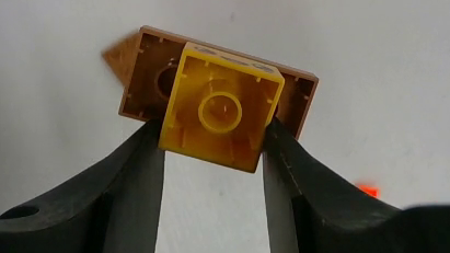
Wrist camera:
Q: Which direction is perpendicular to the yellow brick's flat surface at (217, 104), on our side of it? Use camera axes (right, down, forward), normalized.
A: x=0.03, y=0.23, z=-0.97
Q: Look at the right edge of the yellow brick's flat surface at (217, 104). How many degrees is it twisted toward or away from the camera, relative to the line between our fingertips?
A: 3 degrees away from the camera
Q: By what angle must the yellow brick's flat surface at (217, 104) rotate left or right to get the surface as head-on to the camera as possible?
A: turn it 1 degree left
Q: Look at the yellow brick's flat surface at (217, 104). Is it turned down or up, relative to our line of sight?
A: down
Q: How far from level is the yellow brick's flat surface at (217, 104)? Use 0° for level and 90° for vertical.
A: 22 degrees
